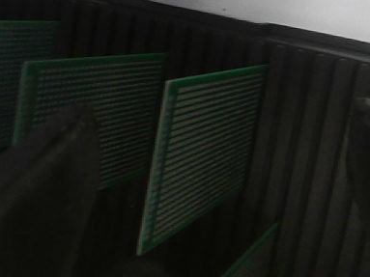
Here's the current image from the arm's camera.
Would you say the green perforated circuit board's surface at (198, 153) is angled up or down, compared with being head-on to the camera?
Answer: down
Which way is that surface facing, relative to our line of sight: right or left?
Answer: right
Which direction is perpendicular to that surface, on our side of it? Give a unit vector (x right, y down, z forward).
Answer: (0.81, 0.33, -0.49)
